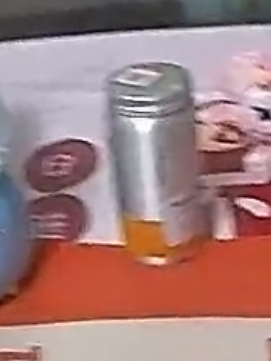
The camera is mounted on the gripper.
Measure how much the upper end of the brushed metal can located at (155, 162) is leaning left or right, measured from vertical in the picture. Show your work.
Ends: upper (142, 62); lower (169, 262)
Result: 8° left.
